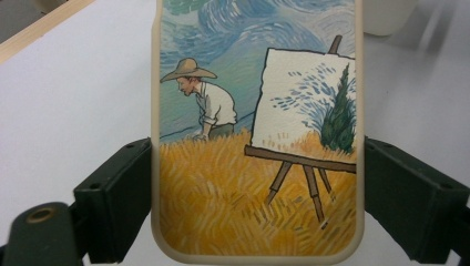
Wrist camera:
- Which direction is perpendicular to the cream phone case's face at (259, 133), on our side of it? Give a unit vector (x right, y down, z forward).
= [-0.03, -0.08, -1.00]
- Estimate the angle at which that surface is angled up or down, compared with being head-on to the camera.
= Up by 5 degrees.
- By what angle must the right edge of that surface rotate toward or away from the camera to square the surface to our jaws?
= Turn it away from the camera by 2 degrees.
